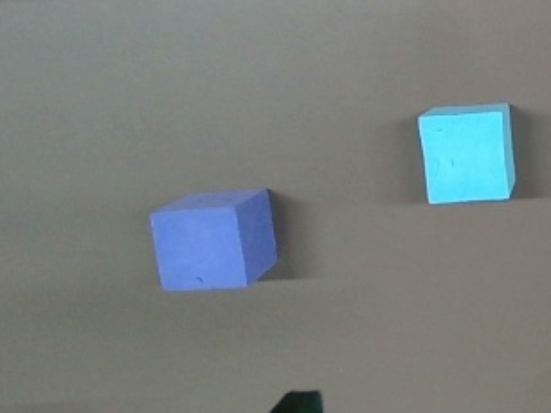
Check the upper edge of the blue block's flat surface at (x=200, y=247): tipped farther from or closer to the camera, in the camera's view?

Closer

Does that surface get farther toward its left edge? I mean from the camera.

Yes

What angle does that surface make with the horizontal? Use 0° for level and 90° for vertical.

1 degree

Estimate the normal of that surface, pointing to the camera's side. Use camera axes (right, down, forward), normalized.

[-0.36, 0.23, -0.90]

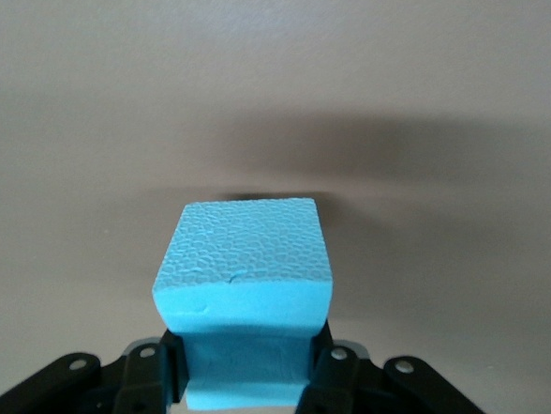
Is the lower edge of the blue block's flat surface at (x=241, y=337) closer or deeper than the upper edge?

Deeper

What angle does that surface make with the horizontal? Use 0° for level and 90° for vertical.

8 degrees

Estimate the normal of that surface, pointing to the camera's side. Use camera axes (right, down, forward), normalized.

[0.02, 0.43, -0.90]

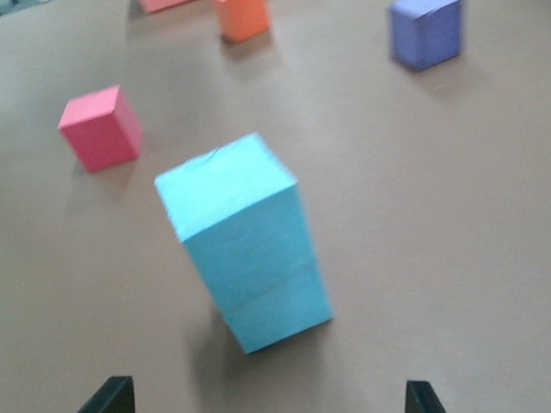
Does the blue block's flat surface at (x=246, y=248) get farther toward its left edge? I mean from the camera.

No

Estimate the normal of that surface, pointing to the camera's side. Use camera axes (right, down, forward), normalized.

[0.35, 0.63, -0.70]

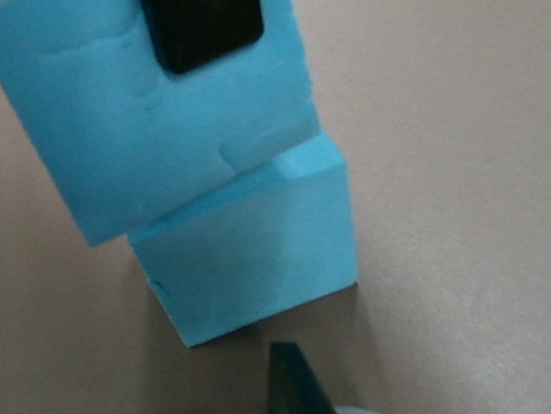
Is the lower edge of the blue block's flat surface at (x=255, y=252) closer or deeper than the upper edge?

Deeper

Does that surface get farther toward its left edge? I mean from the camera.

No

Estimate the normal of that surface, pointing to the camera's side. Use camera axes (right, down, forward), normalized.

[0.37, 0.66, -0.65]

